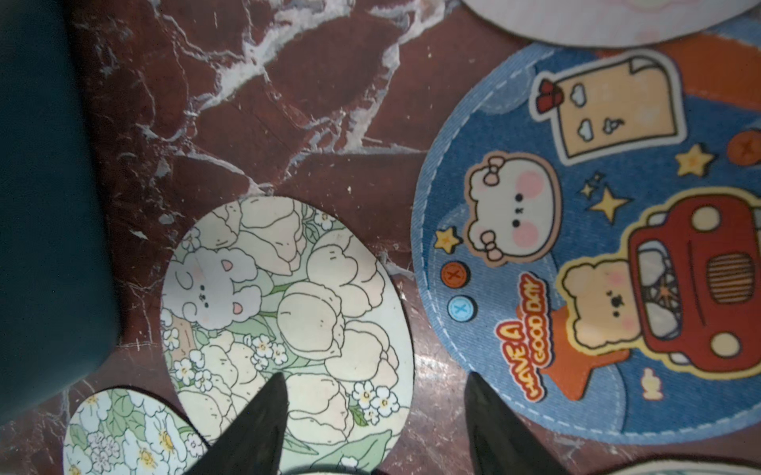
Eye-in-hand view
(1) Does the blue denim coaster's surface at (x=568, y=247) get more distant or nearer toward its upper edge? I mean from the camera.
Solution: nearer
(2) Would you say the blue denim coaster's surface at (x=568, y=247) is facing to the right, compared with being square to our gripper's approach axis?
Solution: no
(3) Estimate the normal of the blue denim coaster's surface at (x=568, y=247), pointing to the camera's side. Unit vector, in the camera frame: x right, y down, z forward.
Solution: (-0.21, 0.12, -0.97)
